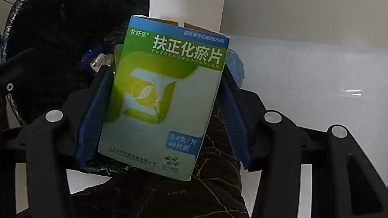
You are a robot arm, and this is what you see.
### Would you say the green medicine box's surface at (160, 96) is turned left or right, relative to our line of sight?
Left.

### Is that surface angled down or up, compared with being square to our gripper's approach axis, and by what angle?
Up by 28°.

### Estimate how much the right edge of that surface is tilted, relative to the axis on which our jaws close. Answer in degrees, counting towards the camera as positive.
11

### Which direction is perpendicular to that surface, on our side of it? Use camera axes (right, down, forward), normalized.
[-0.07, 0.18, -0.98]

